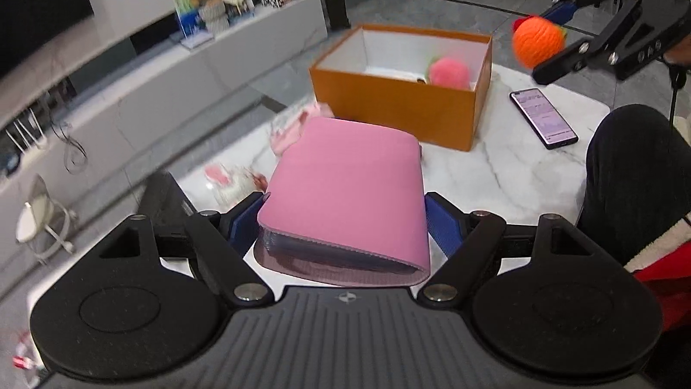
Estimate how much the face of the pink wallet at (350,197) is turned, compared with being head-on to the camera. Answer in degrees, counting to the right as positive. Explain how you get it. Normal (right, down, forward): x=0.12, y=-0.59, z=-0.80
Result: 9
